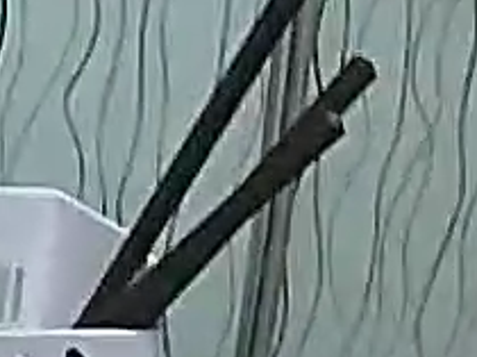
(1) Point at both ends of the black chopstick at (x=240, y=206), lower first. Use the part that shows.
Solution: (x=102, y=344) and (x=375, y=69)
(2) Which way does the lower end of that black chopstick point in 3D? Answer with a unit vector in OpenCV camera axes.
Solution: (-0.67, 0.68, 0.28)
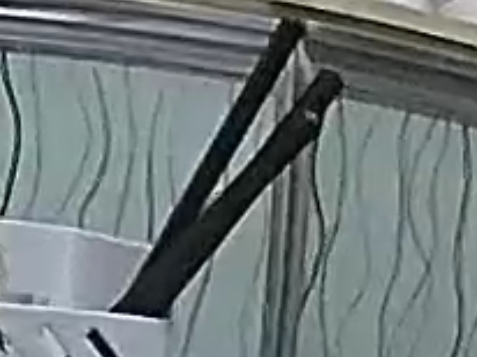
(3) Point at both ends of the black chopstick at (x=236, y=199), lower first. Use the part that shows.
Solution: (x=126, y=320) and (x=344, y=79)
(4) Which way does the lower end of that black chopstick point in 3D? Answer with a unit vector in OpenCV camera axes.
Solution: (-0.66, 0.73, 0.20)
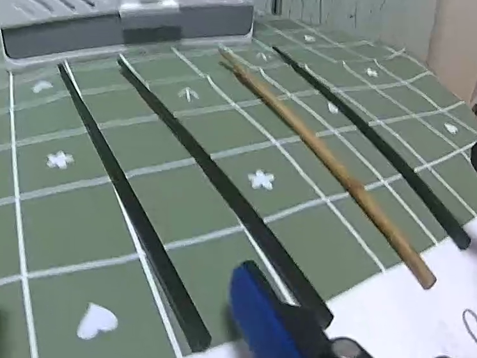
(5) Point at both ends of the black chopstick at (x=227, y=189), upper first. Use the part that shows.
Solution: (x=116, y=60) and (x=328, y=325)
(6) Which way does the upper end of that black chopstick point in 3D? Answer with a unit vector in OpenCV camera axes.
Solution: (-0.52, -0.59, 0.62)
